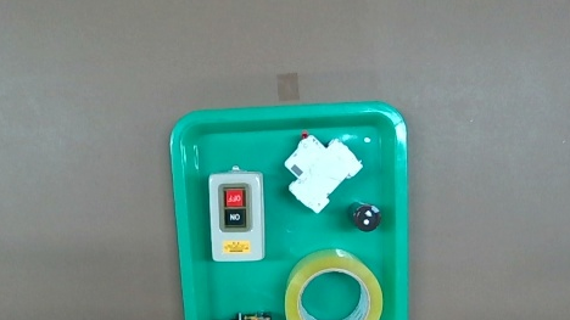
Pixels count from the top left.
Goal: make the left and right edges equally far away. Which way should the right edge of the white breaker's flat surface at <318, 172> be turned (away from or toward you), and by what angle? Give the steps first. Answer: Normal (right, down, forward): x=0.00, y=-0.02, z=-1.00
Result: Turn it toward me by 4 degrees
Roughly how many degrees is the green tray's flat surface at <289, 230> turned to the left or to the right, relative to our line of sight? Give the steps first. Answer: Normal (right, down, forward): x=0.01, y=-0.01, z=-1.00
Result: Right by 1 degree
